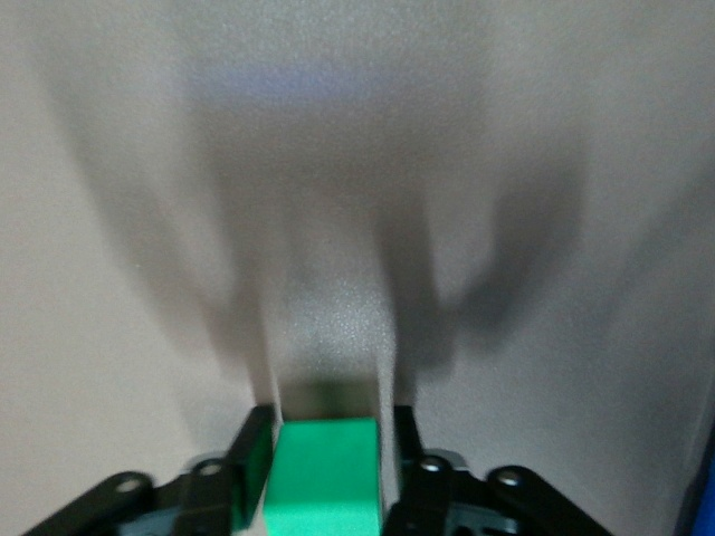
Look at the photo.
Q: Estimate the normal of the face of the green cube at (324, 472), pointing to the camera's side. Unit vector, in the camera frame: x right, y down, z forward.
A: x=-0.01, y=-0.90, z=-0.43
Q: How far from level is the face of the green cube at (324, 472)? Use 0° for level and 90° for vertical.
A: 89°.
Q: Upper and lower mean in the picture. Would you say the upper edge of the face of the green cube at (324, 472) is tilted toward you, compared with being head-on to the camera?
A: No.
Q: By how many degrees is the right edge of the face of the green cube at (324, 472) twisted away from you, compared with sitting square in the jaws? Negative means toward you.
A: 0
